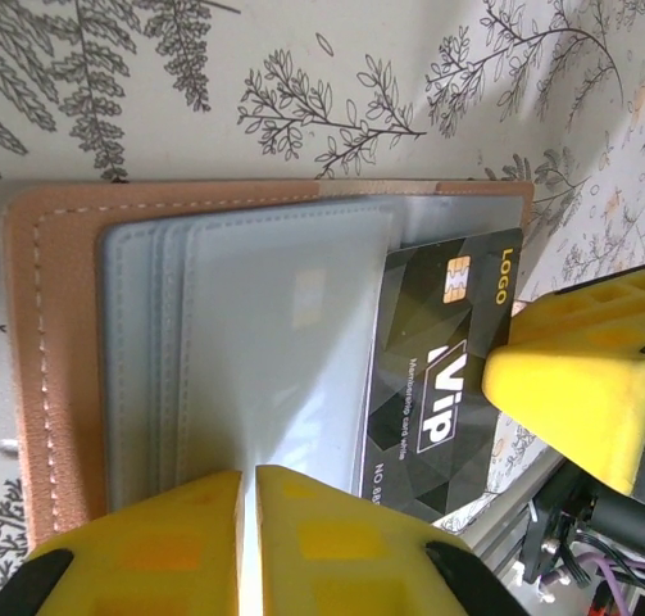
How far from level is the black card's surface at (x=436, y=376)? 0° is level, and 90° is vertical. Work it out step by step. Normal (right, down, forward): x=0.66, y=0.25, z=-0.71
Up: x=0.76, y=0.27, z=-0.60
Result: 8°
